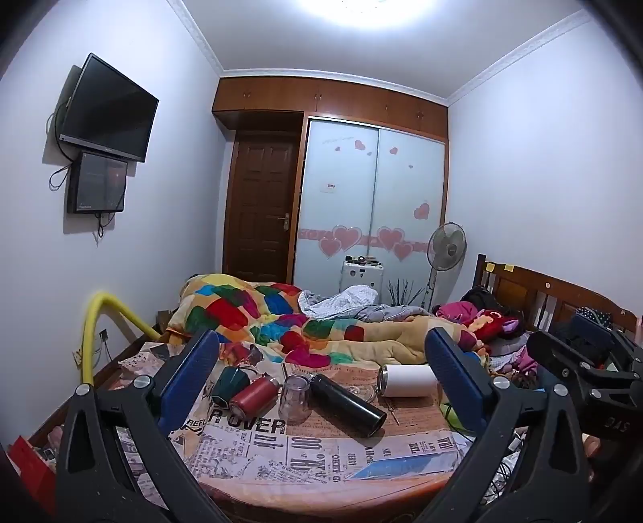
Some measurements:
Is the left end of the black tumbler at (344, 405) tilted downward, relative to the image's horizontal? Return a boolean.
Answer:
False
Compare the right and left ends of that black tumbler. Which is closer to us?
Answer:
Right.
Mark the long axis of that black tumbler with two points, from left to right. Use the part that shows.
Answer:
(310, 379) and (378, 429)
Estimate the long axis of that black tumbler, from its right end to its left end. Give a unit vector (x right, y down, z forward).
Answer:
x=-0.67, y=-0.27, z=0.69
